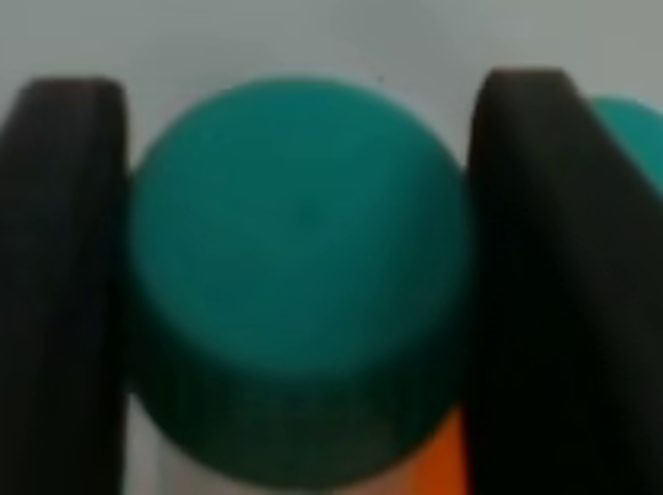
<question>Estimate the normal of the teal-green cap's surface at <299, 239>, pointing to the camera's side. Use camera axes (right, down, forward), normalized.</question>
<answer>(0.06, -0.64, -0.77)</answer>
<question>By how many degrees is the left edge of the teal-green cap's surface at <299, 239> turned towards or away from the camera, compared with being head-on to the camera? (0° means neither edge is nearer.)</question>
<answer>3° towards the camera.</answer>
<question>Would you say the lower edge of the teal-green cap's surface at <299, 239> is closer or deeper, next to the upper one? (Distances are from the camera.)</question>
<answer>Closer.</answer>
